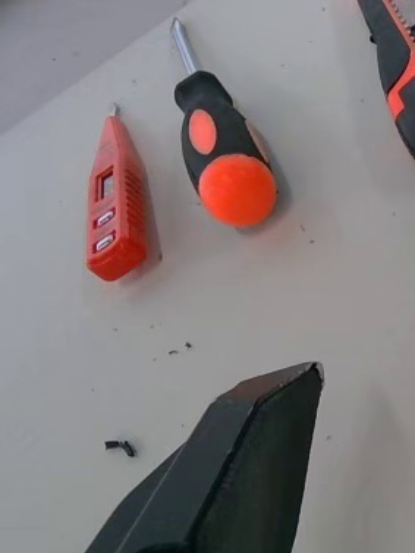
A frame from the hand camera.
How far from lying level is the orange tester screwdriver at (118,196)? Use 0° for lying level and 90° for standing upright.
1°
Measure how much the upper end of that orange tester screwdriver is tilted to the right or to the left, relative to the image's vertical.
0°
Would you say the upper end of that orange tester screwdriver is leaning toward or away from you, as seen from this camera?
Away
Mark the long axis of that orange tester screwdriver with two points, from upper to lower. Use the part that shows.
(119,105) and (117,281)
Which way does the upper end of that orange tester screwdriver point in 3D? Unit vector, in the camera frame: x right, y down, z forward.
(-0.06, -0.65, 0.76)
